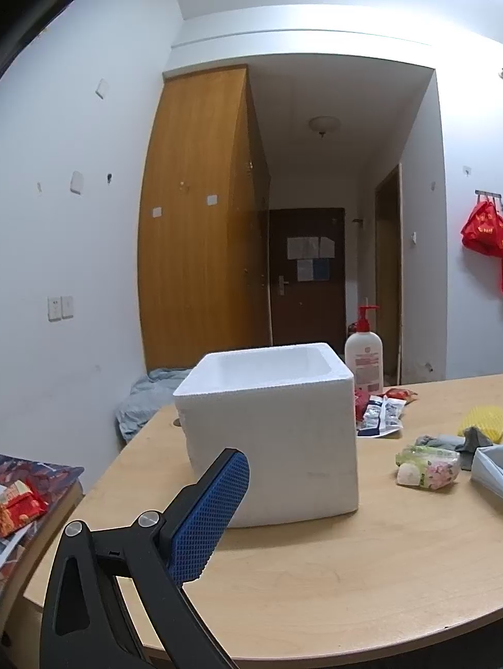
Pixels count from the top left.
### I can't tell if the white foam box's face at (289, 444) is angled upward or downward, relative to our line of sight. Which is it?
downward

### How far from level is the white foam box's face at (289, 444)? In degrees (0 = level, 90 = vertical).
89°

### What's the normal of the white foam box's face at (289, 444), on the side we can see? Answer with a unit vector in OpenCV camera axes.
(-0.04, 0.15, -0.99)

